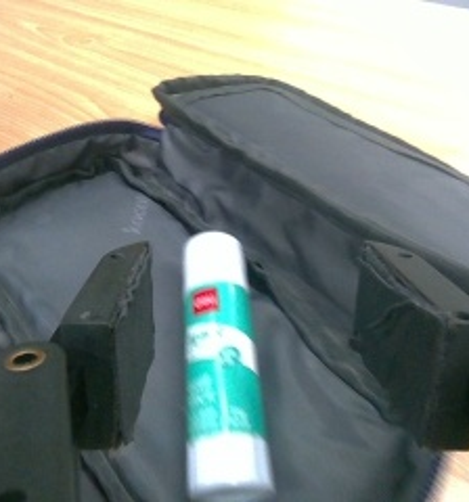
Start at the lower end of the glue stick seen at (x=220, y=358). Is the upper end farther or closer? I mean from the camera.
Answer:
farther
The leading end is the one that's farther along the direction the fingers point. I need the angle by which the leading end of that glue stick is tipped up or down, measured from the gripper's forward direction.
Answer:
33 degrees up
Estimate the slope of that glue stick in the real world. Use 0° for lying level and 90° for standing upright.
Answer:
1 degree
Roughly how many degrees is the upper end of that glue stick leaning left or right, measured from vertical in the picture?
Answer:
5 degrees left
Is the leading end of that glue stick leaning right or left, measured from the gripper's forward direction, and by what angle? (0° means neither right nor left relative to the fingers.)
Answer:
5 degrees left
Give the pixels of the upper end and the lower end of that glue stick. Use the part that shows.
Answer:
(x=209, y=232) and (x=233, y=501)
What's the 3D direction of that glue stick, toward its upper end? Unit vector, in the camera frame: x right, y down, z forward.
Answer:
x=-0.10, y=-0.76, z=0.64
